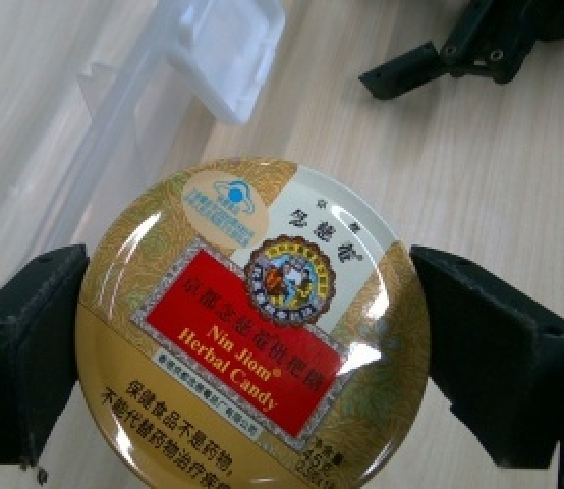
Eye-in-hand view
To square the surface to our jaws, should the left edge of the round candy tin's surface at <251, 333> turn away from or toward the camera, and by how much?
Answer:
0 degrees
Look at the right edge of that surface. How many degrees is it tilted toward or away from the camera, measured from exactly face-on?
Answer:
6 degrees away
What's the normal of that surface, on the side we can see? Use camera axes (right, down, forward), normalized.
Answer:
(0.17, -0.13, -0.98)
